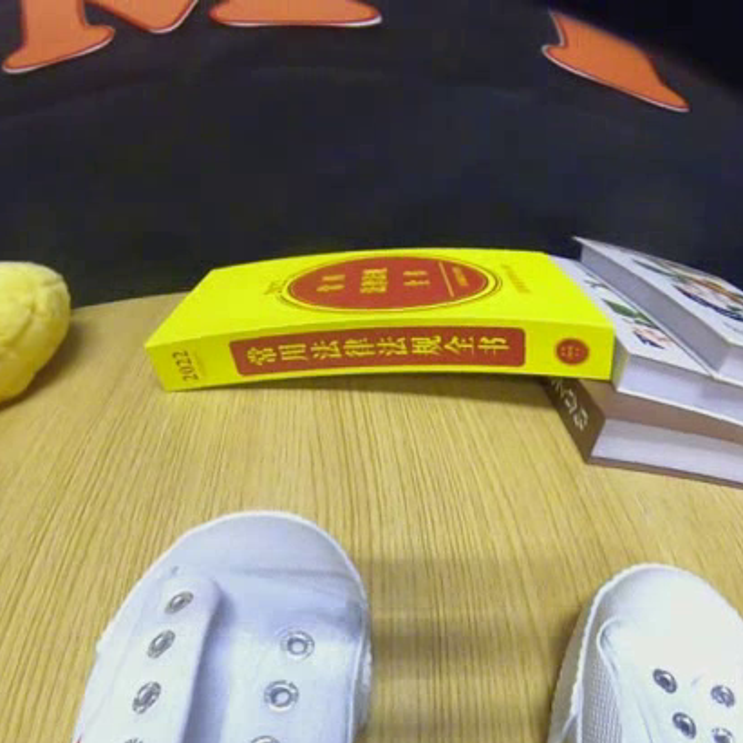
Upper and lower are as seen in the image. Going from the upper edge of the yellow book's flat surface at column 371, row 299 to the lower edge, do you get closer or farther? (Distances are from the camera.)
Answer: Closer
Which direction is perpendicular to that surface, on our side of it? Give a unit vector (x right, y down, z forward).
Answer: [-0.11, -0.87, -0.49]
